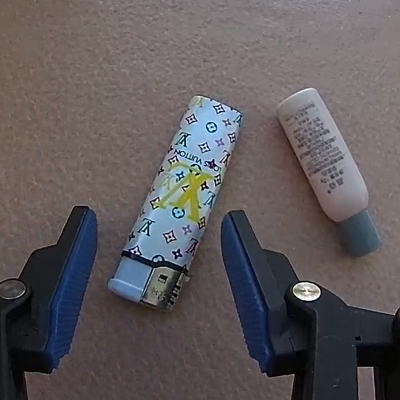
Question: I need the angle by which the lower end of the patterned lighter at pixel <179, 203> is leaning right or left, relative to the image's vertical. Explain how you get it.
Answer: Ends: lower <139, 305>; upper <218, 101>
Result: left by 21°

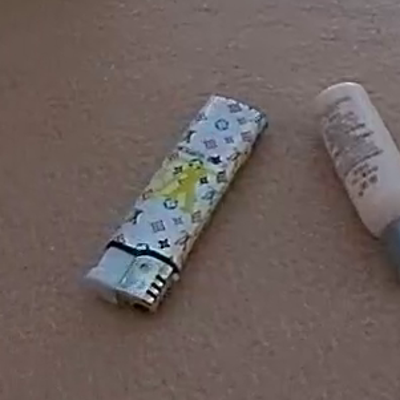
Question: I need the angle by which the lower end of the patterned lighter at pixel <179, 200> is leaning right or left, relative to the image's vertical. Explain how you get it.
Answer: Ends: lower <121, 305>; upper <239, 97>
Result: left by 30°

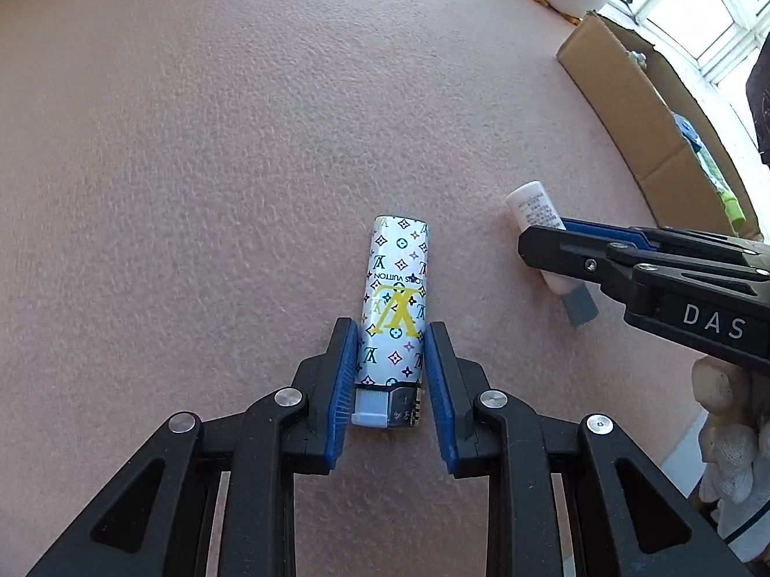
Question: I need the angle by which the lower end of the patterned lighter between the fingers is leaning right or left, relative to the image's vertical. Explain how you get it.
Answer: Ends: lower <386, 428>; upper <400, 216>
Result: left by 4°

